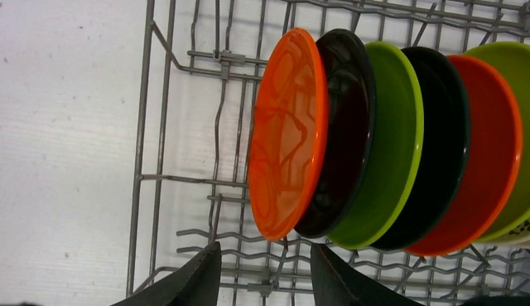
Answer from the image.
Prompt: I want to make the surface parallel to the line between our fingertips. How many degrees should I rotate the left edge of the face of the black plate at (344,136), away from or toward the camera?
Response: turn it toward the camera by 67 degrees

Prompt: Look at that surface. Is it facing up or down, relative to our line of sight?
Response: up

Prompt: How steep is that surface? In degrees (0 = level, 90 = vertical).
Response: 71 degrees

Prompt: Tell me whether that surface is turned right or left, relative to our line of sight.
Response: left

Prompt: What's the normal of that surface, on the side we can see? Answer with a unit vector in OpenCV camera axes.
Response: x=-0.92, y=-0.10, z=-0.37

